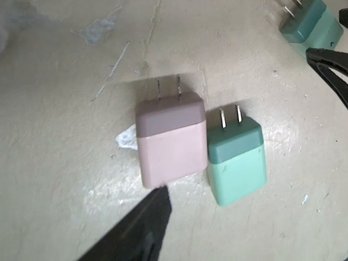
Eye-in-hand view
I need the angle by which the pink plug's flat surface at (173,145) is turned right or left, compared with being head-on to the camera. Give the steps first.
Normal (right, down, forward): [0.16, 0.35, -0.92]
Result: 11° right.
